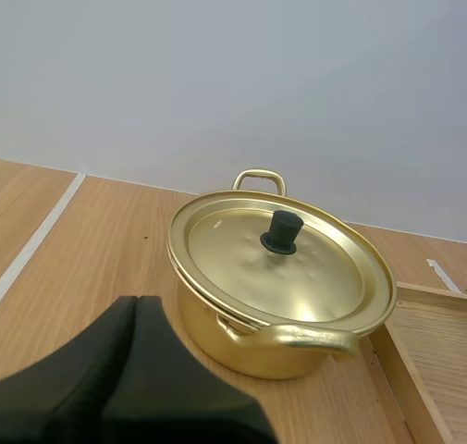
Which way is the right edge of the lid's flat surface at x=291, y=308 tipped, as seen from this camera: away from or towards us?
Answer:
Away.
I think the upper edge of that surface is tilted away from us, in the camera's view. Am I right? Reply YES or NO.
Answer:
YES
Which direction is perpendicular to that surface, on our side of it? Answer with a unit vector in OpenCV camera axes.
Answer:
x=0.21, y=-0.84, z=-0.49
